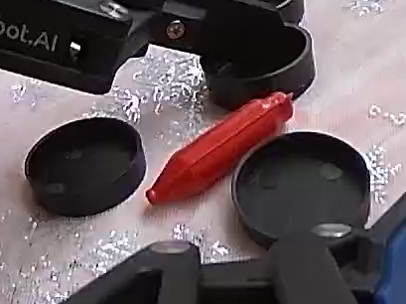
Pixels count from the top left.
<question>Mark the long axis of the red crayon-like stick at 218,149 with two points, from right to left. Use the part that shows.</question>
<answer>289,96 and 149,202</answer>
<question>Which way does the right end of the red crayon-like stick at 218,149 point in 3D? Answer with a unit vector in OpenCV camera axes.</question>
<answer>(0.78, -0.57, 0.24)</answer>
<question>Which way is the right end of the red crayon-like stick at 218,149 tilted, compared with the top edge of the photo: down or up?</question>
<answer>up</answer>
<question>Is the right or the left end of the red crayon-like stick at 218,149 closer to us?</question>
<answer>the left end</answer>
